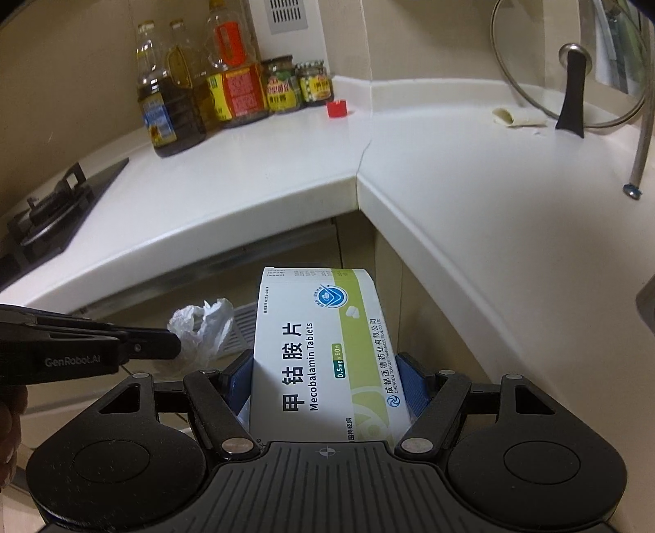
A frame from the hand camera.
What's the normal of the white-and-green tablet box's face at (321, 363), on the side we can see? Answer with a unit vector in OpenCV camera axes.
[0.03, -0.78, -0.63]
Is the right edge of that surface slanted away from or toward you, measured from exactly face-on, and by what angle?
1 degree away
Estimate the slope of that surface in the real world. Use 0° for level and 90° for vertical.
10 degrees
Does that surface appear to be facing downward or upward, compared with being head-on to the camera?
up
